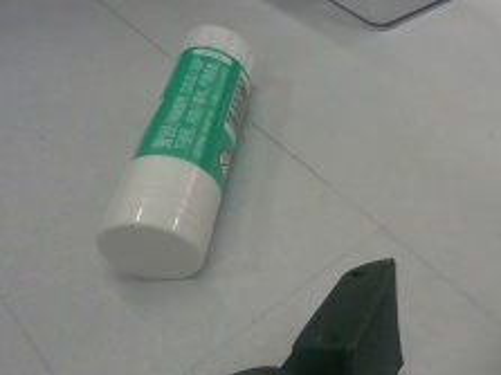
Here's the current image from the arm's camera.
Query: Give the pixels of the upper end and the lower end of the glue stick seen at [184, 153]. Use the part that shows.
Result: [226, 29] and [144, 276]
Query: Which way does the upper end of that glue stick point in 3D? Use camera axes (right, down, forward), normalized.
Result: (0.17, -0.74, 0.65)
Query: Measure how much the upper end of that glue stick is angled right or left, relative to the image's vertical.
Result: Right by 19 degrees.
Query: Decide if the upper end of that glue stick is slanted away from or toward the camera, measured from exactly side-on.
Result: Away from the camera.
